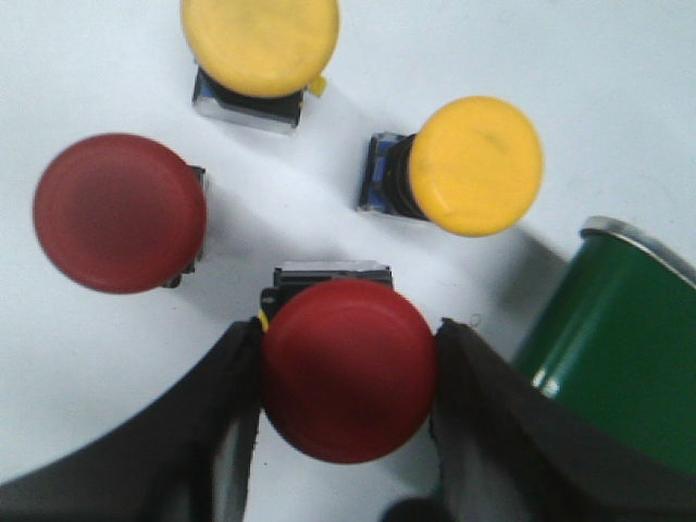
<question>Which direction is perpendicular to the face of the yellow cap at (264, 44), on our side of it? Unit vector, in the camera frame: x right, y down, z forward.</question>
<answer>(0.21, 0.14, -0.97)</answer>
